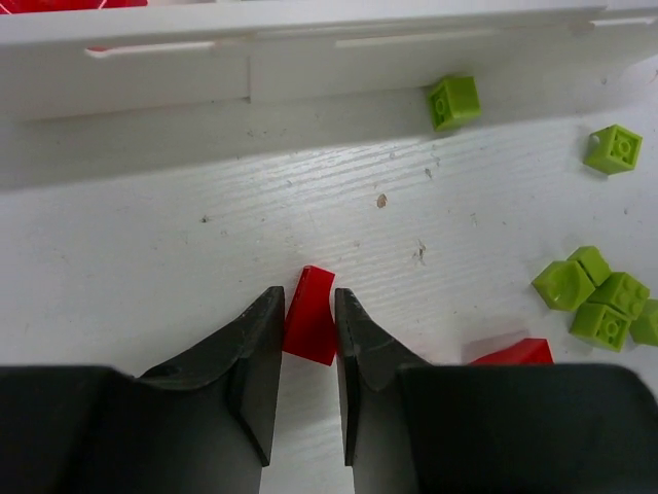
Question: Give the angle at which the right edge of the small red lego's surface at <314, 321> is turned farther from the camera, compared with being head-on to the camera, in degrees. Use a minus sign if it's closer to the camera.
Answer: 10

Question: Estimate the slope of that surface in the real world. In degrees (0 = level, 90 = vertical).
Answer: 6 deg

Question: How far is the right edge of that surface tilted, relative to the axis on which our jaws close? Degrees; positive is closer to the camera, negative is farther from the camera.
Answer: -13

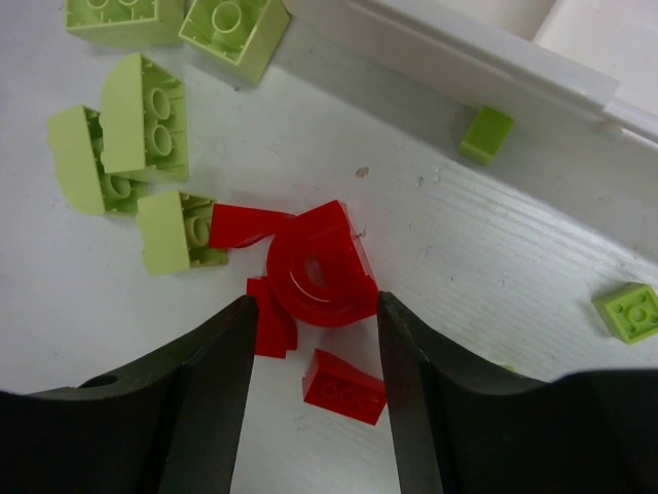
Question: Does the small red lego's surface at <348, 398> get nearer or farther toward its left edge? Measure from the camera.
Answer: Nearer

